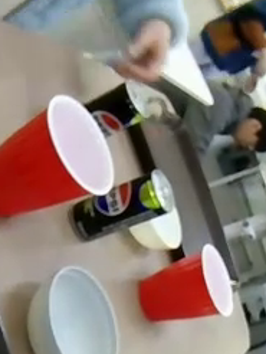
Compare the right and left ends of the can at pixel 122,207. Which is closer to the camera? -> The right end.
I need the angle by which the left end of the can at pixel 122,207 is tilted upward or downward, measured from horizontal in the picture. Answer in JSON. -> {"direction": "down", "degrees": 22}
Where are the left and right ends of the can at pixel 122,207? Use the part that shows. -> 73,227 and 171,188
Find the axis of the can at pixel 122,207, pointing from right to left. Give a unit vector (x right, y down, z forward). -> x=-0.85, y=0.36, z=0.38
